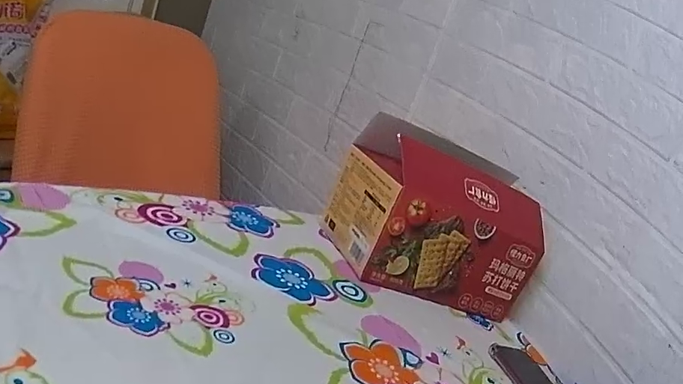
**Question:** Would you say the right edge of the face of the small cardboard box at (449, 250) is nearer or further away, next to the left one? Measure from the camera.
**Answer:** further away

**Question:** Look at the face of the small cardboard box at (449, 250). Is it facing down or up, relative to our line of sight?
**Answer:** down

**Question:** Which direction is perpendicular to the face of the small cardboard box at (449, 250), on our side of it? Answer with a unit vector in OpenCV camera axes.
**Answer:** x=0.36, y=0.38, z=-0.85

